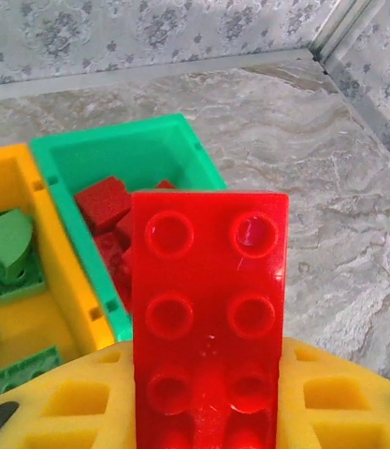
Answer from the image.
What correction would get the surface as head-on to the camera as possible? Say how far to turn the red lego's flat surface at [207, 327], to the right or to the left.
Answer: turn it to the left by 2 degrees
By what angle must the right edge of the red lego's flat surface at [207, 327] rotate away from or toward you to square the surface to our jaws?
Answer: turn it toward me by 2 degrees
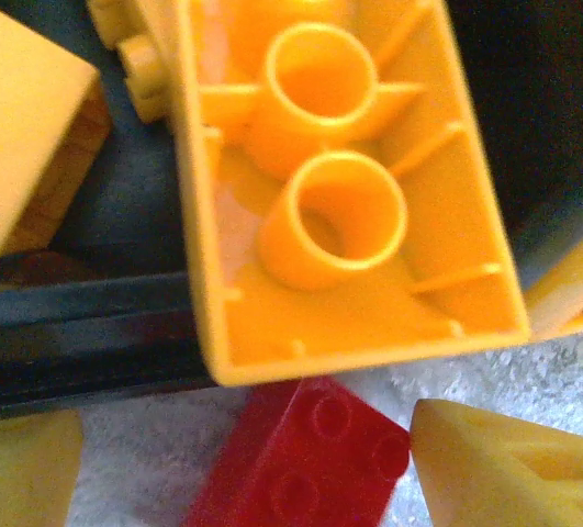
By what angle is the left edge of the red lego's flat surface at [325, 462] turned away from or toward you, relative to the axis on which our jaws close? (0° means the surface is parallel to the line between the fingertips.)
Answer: toward me by 14 degrees
